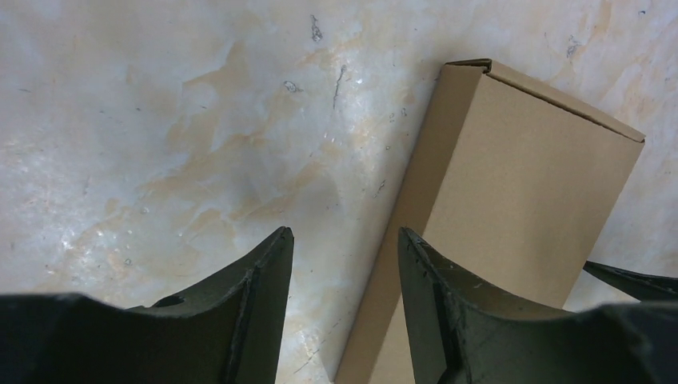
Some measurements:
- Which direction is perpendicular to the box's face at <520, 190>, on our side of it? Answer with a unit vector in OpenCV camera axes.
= (0.33, 0.34, -0.88)
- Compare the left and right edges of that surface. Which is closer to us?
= the left edge
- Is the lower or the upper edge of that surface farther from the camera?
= the lower edge
